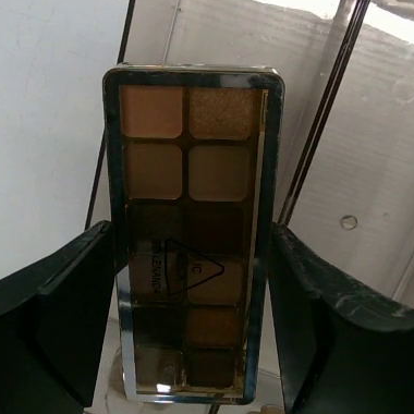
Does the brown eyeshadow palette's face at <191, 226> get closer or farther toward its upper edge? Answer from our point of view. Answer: Closer
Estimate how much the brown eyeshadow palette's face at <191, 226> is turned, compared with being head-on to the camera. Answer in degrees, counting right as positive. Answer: -4
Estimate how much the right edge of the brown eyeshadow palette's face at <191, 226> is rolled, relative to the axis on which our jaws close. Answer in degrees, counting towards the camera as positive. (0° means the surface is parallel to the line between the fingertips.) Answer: 1
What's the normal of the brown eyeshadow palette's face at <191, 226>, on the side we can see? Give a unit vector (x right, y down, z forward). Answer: [-0.03, 0.39, -0.92]
